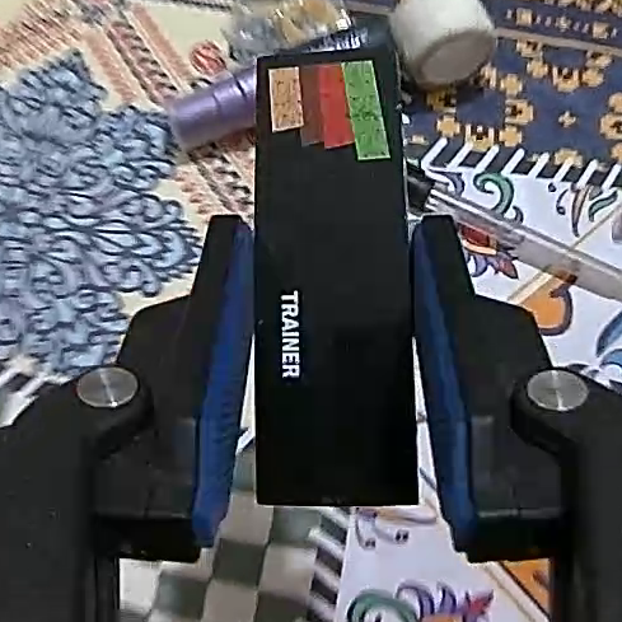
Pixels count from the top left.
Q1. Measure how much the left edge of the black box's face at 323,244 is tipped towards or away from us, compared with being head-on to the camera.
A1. away from us by 8°

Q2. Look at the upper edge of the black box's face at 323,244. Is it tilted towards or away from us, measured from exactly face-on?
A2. away from us

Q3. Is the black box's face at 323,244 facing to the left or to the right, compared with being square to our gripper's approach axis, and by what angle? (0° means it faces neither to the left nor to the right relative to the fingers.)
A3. to the left by 10°

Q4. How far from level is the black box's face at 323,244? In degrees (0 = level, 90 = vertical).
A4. 18°

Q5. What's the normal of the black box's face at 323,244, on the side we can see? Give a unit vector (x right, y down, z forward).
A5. x=-0.15, y=-0.11, z=-0.98

